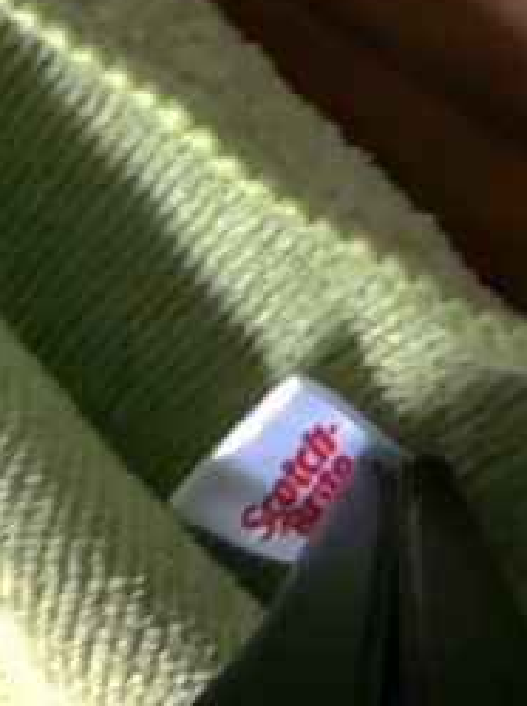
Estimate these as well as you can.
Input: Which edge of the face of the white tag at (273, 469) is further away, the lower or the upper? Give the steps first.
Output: Normal (right, down, forward): [-0.37, 0.38, -0.85]
Result: Lower
